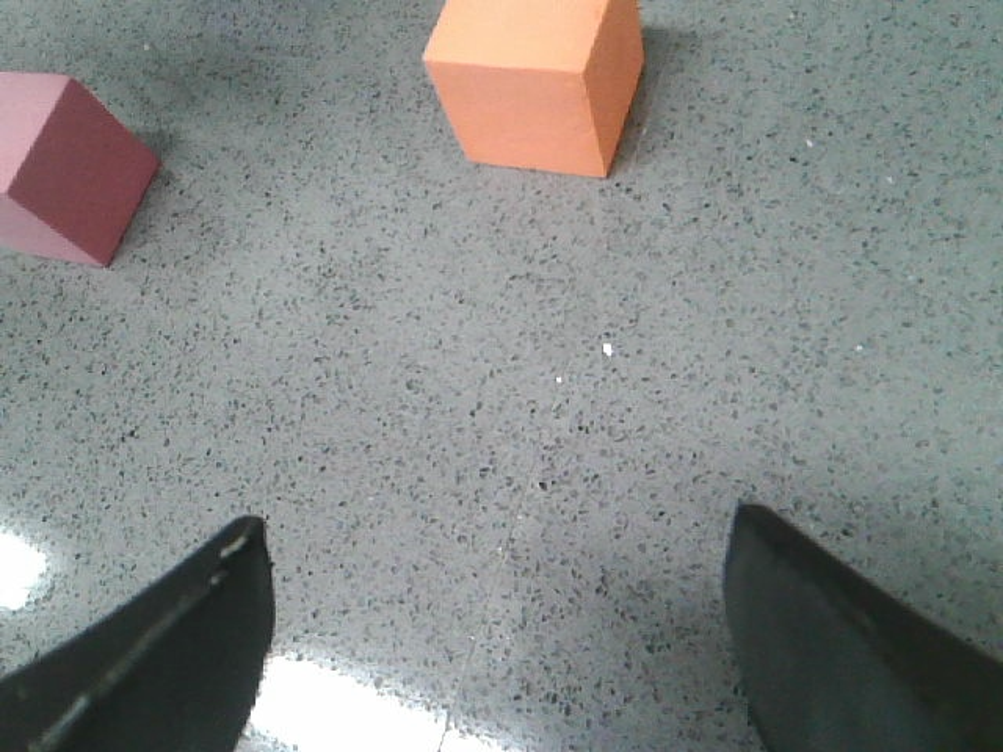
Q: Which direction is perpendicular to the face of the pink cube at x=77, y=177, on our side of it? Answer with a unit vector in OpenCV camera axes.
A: [0.92, 0.20, -0.33]
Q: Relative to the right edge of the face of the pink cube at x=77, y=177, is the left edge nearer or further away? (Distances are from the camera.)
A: nearer
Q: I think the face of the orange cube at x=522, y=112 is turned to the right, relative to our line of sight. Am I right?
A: no
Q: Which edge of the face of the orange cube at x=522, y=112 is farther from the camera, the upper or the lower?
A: the lower edge
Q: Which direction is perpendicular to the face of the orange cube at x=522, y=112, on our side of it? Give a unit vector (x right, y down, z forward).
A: [-0.29, 0.91, -0.29]
